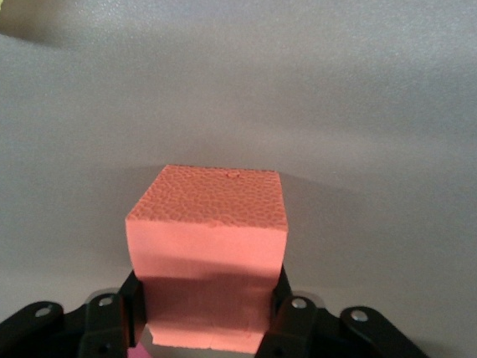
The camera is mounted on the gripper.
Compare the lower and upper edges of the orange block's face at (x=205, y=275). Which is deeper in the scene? The lower edge
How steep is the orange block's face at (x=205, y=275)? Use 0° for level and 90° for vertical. 4°
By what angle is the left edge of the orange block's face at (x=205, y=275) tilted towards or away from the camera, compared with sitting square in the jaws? Away from the camera by 5°
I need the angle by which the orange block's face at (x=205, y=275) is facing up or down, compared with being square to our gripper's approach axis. Down by 18°
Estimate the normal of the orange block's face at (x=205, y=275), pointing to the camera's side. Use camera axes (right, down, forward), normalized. (-0.06, 0.45, -0.89)
